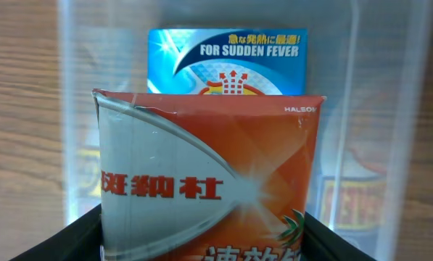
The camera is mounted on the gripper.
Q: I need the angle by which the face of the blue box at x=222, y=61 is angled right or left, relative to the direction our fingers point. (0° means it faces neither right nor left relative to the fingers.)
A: 3° left
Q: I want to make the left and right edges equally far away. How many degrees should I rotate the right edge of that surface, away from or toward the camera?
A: turn it 2° toward the camera
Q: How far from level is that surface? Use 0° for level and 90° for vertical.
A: 3°
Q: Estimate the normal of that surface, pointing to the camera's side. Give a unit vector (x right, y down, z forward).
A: (0.01, 0.09, -1.00)
